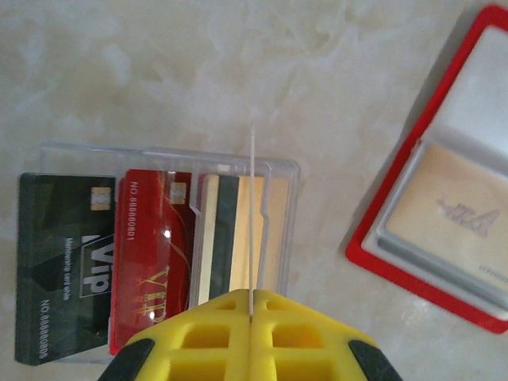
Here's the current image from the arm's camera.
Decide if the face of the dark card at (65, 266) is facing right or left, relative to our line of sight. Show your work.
Normal (right, down, forward): (0.66, 0.13, -0.74)
Result: Right.
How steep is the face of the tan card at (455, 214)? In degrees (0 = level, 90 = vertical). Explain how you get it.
Normal (right, down, forward): (-0.07, 0.04, -1.00)
Up: (-0.07, 0.08, -0.99)
Result: 2 deg.
